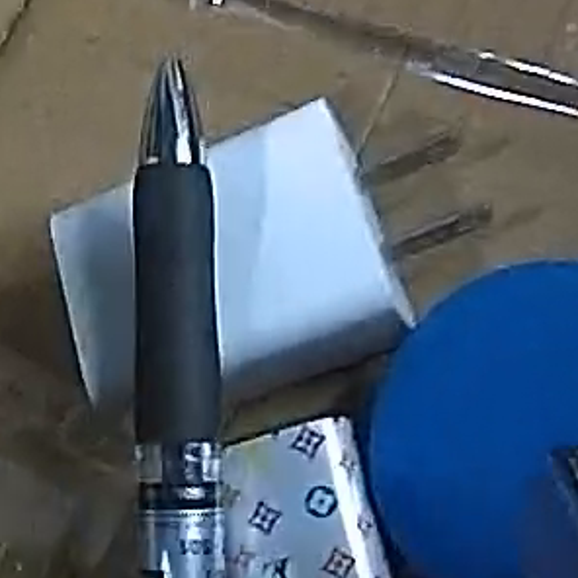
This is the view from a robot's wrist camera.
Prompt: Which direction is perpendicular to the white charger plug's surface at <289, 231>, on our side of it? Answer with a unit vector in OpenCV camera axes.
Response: (-0.27, -0.33, -0.90)

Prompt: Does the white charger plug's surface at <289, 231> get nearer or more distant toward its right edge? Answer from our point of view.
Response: nearer

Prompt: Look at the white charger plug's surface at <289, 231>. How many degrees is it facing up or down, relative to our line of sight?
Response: 23° up

